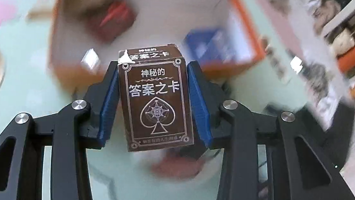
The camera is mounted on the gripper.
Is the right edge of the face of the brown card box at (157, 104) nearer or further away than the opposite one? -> further away
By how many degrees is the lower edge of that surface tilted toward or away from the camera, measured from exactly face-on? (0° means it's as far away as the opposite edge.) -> 2° away from the camera
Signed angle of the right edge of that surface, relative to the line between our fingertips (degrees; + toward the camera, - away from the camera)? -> -7
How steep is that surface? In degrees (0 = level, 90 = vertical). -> 17°
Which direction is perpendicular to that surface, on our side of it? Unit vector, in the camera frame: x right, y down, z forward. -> [0.25, 0.01, -0.97]
